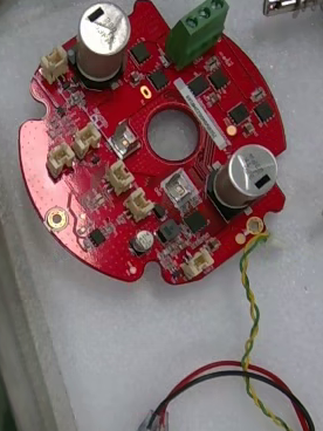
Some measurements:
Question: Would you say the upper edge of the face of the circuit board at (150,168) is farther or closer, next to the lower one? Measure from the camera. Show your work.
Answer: Normal (right, down, forward): x=0.26, y=-0.27, z=-0.93
Result: Farther

